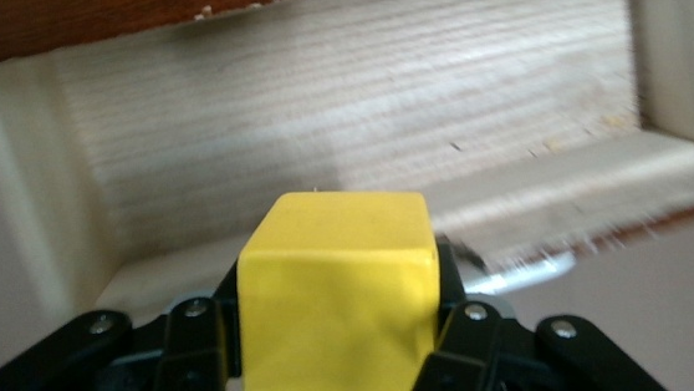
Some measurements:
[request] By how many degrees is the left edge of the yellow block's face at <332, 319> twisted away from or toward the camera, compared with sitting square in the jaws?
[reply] toward by 1°
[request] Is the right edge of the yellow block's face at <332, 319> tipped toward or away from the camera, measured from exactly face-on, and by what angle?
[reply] toward by 5°
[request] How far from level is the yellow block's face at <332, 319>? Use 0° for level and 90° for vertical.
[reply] 9°
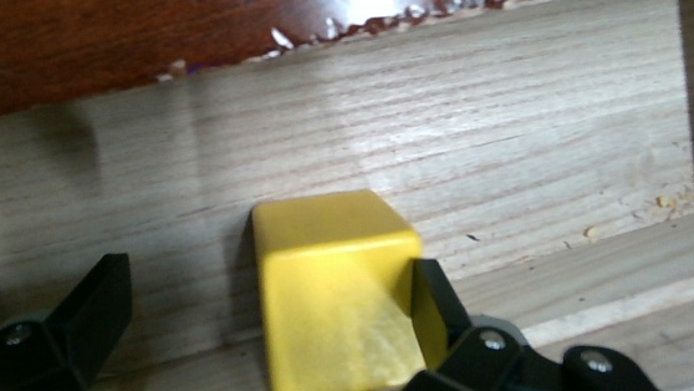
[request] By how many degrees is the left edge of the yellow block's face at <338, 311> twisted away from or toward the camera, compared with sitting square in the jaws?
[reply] toward by 9°
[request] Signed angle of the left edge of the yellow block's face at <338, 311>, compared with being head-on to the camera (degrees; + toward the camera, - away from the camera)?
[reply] 15
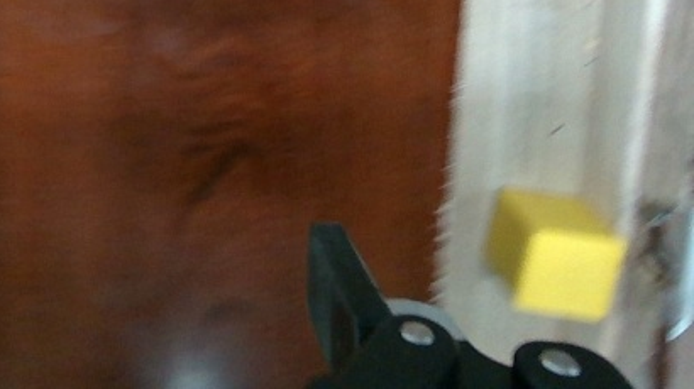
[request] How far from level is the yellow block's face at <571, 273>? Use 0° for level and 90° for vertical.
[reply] 4°
